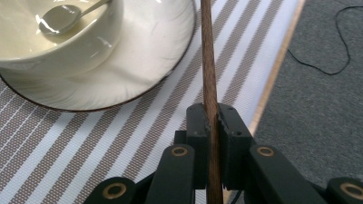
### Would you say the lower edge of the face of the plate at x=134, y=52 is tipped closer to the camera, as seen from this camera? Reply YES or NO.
YES

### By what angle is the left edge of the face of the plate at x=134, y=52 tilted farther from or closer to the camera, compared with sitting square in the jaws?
0°

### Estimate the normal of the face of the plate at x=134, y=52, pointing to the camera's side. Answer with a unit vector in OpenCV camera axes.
(-0.04, -0.34, -0.94)

